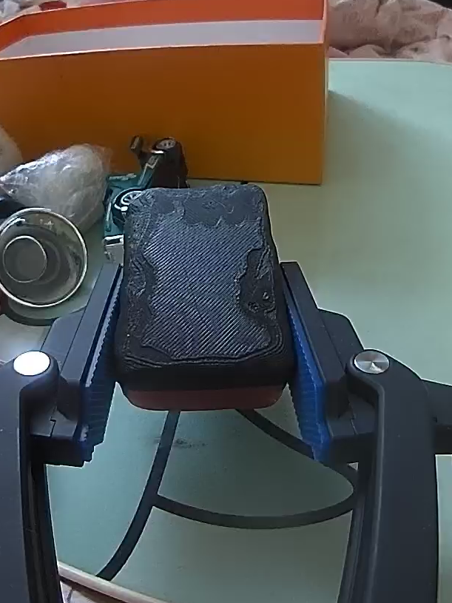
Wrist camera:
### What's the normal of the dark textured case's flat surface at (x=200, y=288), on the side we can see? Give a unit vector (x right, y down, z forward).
[-0.01, -0.56, -0.83]

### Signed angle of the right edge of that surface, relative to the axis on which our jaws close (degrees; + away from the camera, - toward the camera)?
-3

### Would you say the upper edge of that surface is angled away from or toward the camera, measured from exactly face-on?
Away from the camera

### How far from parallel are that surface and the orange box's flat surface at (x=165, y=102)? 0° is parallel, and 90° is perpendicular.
84°

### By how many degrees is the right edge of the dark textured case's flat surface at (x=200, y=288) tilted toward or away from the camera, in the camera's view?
4° toward the camera

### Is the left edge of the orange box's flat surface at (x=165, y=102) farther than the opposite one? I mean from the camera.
Yes

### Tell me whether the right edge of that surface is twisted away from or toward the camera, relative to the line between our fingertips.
Toward the camera

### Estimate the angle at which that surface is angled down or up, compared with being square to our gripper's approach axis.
18° down

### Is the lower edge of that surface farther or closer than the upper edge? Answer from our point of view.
Farther

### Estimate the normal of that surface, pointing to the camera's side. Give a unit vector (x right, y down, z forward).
[-0.18, 0.76, -0.63]

